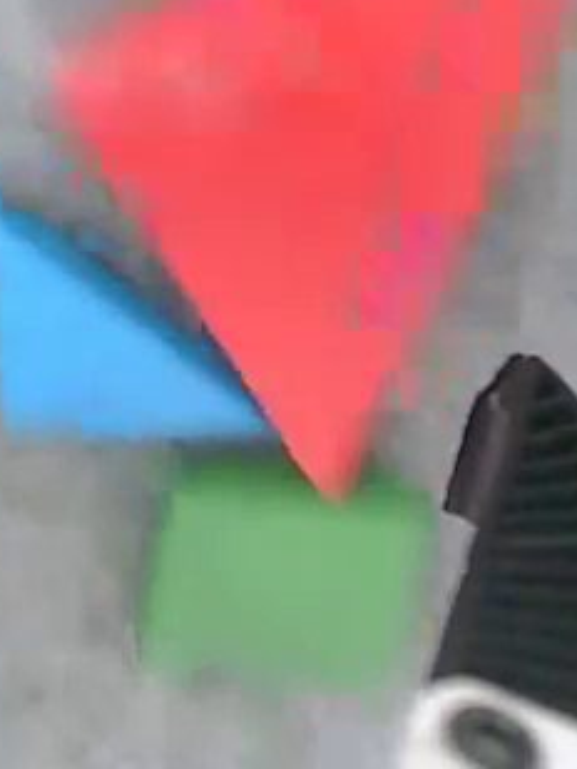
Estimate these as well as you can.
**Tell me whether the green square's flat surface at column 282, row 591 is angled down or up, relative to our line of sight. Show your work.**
Normal (right, down, forward): [0.16, 0.61, -0.78]
Result: down

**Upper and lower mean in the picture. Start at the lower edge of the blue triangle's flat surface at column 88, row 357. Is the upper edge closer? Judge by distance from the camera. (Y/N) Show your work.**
Normal (right, down, forward): [0.20, 0.64, -0.75]
Result: Y

